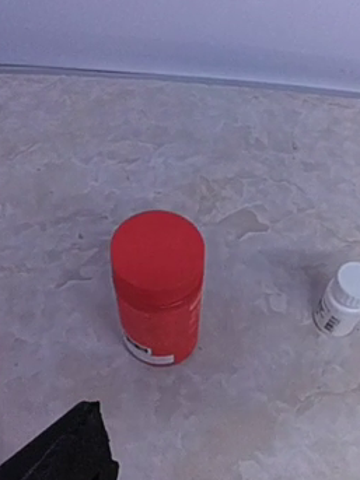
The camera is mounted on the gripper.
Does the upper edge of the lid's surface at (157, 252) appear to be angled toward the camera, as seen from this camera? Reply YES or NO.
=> NO
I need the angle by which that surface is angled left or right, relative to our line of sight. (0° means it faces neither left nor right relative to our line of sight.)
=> 0 deg.
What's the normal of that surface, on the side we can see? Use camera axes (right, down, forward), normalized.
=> (0.03, -0.55, -0.83)
